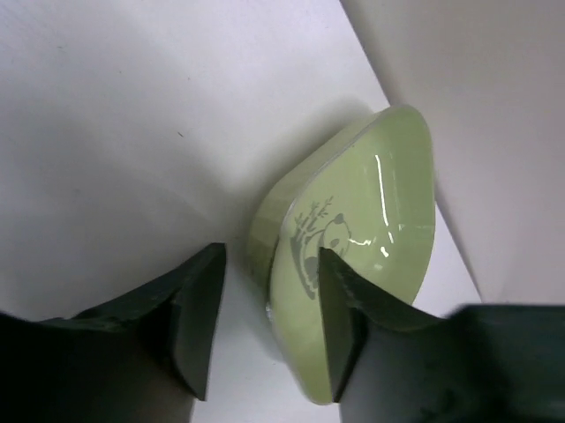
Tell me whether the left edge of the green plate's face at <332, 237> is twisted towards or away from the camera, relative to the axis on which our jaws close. Towards
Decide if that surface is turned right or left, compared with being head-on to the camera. Right
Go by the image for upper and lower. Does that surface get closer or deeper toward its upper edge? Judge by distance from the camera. Closer
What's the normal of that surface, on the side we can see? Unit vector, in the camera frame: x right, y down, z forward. x=0.62, y=0.21, z=-0.75
